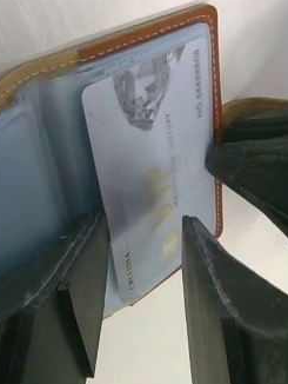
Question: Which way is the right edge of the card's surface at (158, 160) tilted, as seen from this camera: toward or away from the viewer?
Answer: Away

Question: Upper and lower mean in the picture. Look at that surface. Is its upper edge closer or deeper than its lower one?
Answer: Closer

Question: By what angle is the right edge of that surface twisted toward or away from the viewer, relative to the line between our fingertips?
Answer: Away by 44°

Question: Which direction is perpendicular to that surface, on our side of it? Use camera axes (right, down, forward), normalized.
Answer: [0.67, 0.36, -0.65]

